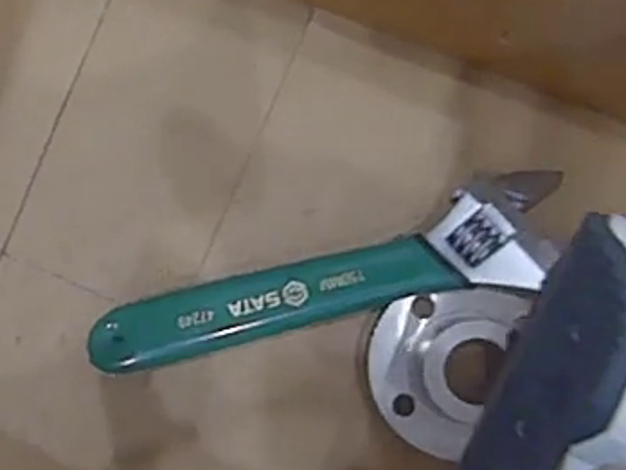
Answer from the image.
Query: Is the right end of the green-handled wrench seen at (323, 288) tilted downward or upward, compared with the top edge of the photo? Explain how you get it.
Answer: Ends: right (576, 215); left (89, 355)
Result: upward
